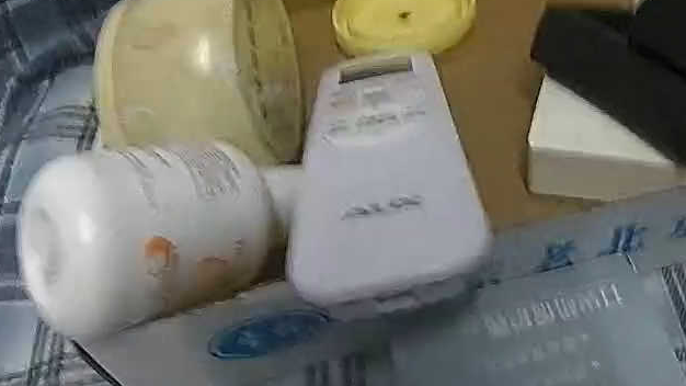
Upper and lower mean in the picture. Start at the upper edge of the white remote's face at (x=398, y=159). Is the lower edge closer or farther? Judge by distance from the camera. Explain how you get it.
Normal (right, down, forward): (-0.21, -0.87, -0.44)
Result: Closer

